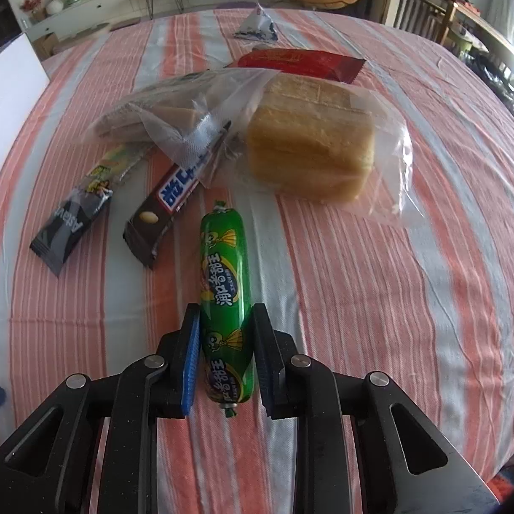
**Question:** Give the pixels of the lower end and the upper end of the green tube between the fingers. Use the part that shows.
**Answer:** x=231, y=416 and x=220, y=200

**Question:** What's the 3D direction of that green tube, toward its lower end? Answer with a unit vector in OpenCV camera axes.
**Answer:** x=0.08, y=0.96, z=-0.26

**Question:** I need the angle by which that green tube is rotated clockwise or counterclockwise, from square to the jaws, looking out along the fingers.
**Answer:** CCW by 3 degrees.

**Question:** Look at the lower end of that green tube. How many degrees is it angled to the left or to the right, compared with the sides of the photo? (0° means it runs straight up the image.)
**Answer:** Right by 3 degrees.

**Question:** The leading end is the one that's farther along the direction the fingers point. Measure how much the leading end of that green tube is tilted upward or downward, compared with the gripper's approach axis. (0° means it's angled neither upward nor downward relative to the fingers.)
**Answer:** Up by 57 degrees.

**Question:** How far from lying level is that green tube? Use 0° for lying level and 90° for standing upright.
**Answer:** 5 degrees.

